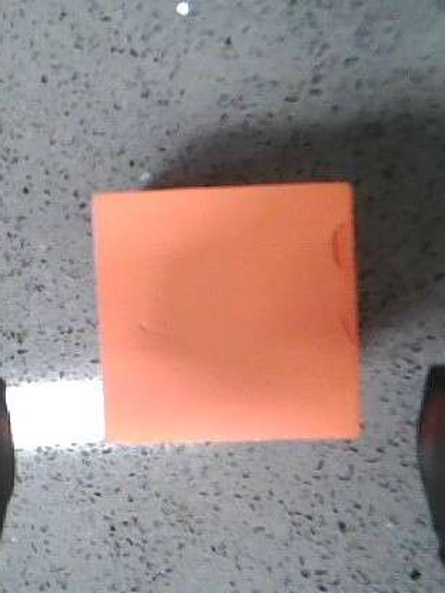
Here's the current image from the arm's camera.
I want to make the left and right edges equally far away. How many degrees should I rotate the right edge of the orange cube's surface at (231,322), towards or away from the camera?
turn it away from the camera by 1°
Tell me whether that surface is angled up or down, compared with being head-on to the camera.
down
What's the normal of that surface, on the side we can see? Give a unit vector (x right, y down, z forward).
x=-0.03, y=0.11, z=-0.99
